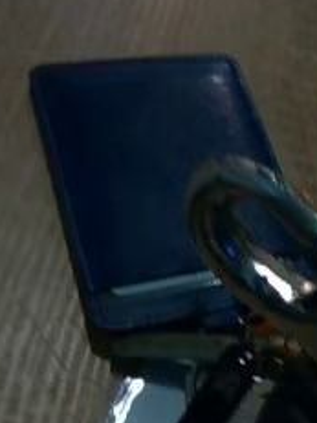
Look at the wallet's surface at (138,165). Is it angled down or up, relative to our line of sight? up
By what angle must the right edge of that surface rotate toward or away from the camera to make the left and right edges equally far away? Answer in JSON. {"turn": "toward", "degrees": 2}
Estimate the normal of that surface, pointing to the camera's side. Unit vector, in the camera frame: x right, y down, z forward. x=0.04, y=-0.59, z=-0.80
